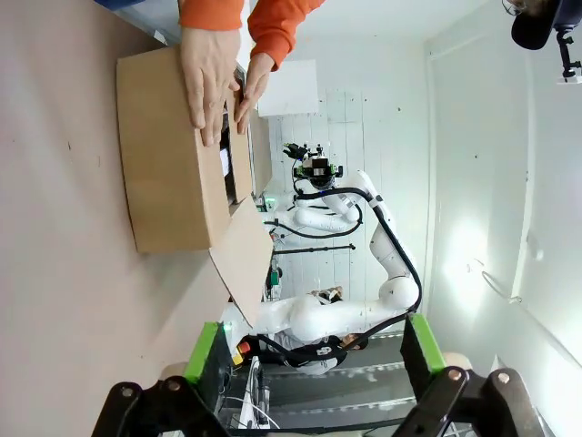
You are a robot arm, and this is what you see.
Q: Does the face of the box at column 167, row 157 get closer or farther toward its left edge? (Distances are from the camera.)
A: Farther.
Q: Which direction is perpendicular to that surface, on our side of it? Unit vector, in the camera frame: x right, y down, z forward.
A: x=-0.08, y=0.28, z=-0.96
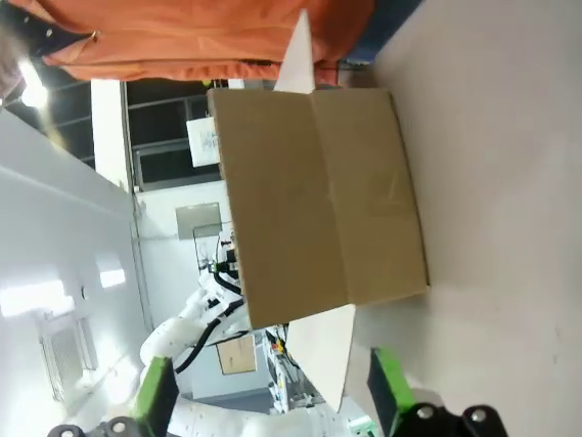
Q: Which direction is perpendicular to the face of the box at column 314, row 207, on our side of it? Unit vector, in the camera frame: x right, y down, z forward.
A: x=0.27, y=-0.12, z=-0.96
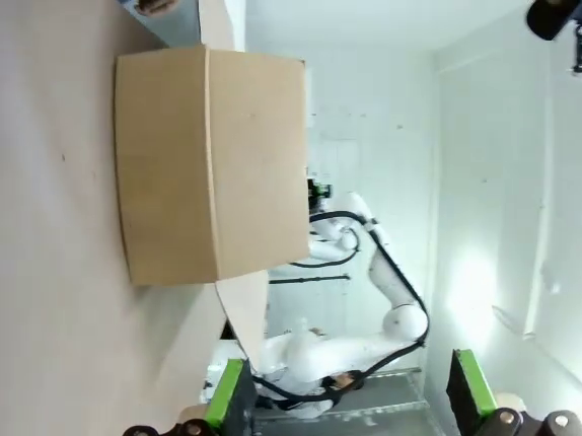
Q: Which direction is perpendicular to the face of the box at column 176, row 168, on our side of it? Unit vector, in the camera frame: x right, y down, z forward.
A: x=-0.03, y=0.21, z=-0.98
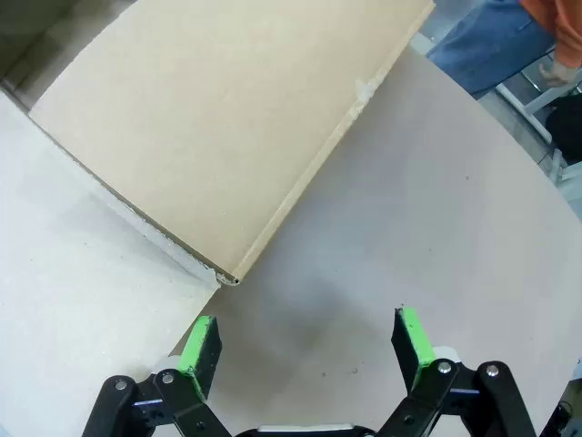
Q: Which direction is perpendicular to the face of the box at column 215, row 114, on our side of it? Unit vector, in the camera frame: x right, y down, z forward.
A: x=0.39, y=0.02, z=-0.92
